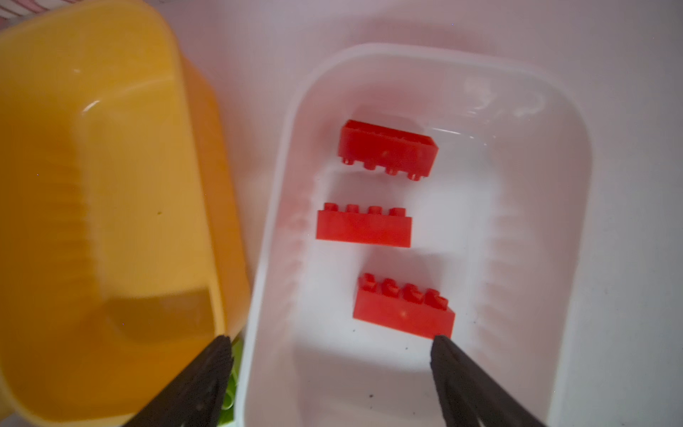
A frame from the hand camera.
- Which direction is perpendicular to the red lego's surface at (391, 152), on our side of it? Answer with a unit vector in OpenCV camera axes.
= [-0.15, 0.30, -0.94]
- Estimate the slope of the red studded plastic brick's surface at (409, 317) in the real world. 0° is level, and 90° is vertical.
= 1°
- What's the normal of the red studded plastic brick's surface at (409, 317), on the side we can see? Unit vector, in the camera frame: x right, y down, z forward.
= [-0.07, -0.01, -1.00]
